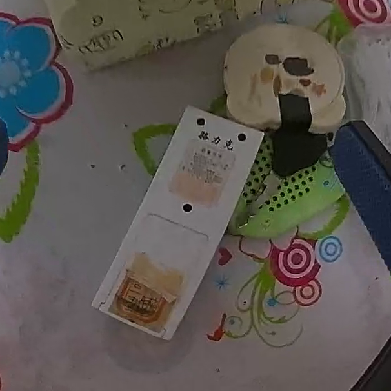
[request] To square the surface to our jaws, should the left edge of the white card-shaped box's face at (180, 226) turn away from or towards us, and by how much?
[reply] Turn it towards us by 5°.
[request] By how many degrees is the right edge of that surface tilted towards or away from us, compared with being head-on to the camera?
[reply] Towards by 2°.
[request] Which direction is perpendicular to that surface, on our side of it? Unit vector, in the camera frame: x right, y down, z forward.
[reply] (0.00, -0.05, -1.00)
